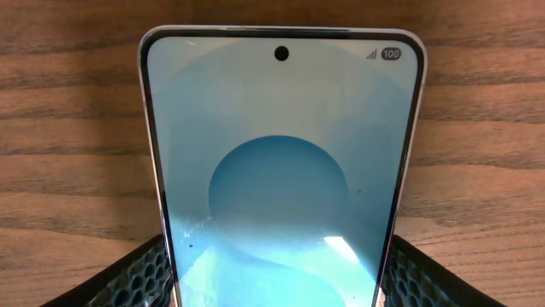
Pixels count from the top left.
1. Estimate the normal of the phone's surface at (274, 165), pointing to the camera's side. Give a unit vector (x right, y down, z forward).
[-0.01, 0.36, -0.93]
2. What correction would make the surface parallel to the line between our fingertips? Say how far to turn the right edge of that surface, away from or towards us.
0°.
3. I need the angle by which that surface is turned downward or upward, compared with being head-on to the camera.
Down by 24°.
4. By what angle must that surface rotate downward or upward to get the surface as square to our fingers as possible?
Turn it down by 5°.
